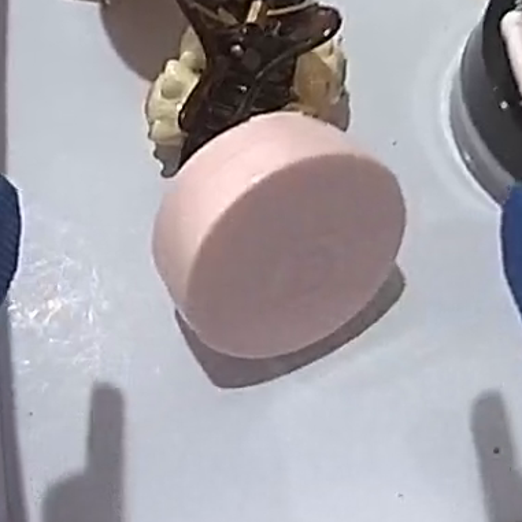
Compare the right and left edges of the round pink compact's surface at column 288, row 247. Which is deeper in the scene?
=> right
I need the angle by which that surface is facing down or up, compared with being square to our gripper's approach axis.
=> down by 1 degree
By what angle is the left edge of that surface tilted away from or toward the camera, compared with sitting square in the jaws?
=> toward by 28 degrees
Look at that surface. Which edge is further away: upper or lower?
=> lower
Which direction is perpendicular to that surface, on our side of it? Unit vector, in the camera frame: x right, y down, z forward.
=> [0.48, 0.54, -0.69]
